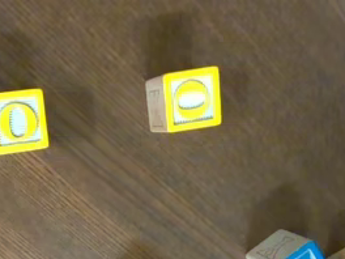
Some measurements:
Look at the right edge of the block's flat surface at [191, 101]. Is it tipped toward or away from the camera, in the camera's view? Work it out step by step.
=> Normal (right, down, forward): [0.35, 0.03, -0.94]
Result: away from the camera
